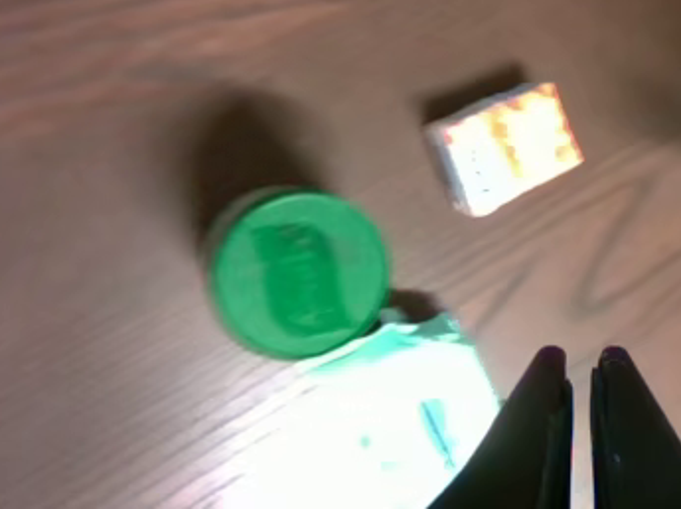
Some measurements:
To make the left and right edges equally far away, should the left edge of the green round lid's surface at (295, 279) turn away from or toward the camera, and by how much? turn it 6° away from the camera
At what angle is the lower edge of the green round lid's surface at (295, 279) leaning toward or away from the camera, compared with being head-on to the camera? 7° away
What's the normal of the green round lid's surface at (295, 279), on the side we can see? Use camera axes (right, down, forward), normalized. x=0.17, y=0.10, z=-0.98
